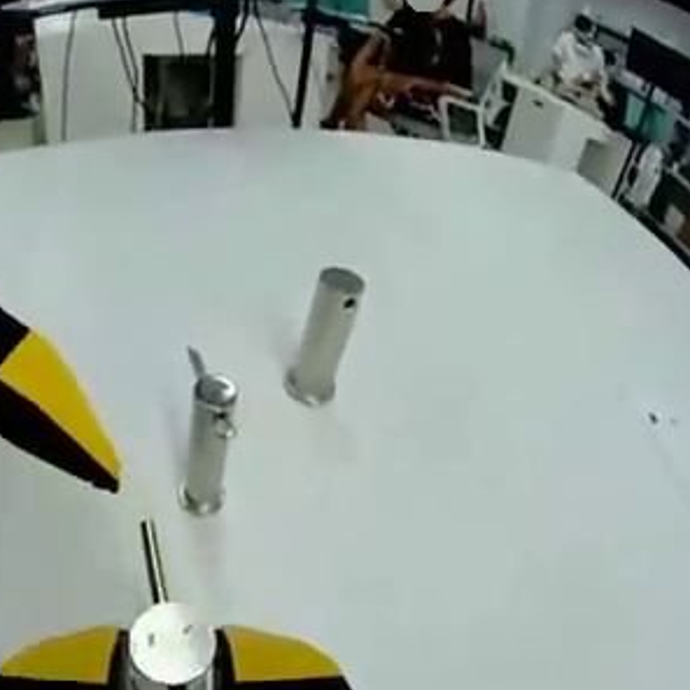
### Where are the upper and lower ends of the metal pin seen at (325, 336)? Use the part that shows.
(344, 269) and (304, 403)

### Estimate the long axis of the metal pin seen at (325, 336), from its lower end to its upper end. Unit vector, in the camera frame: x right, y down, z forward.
[0.27, -0.75, -0.60]

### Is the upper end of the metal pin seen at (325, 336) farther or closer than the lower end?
Closer

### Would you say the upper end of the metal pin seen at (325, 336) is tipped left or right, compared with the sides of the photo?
Right

